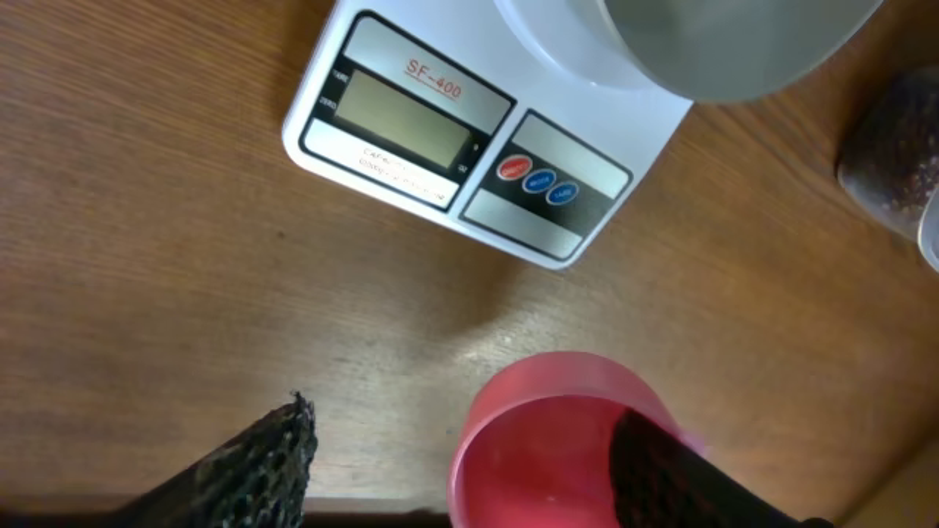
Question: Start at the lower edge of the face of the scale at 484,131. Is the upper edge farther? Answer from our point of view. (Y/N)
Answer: N

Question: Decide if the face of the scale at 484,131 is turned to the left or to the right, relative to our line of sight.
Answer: To the right

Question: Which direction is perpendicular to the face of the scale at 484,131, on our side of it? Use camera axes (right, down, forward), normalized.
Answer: x=0.27, y=0.57, z=-0.78

